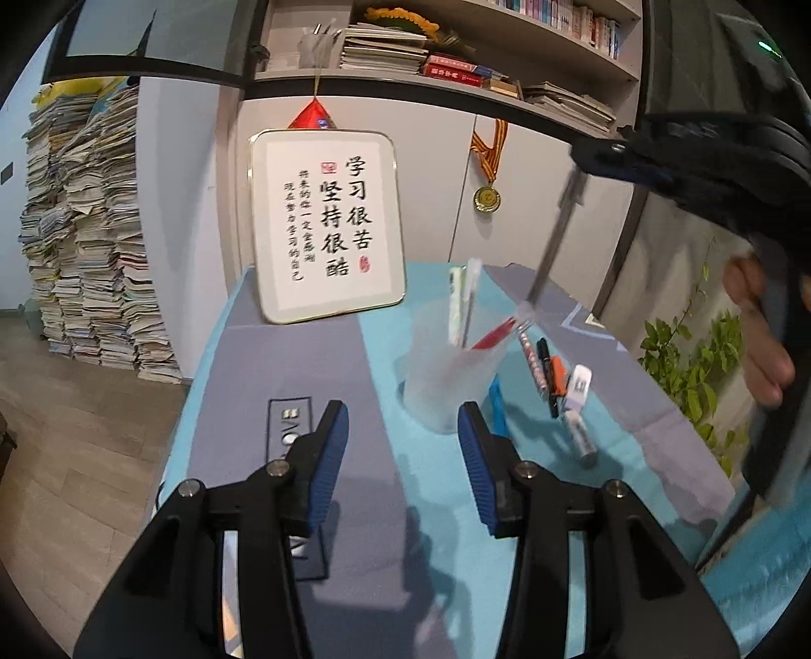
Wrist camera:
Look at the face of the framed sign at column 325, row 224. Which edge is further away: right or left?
The right edge.

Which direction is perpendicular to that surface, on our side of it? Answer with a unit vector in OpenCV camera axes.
(0.49, 0.15, -0.86)

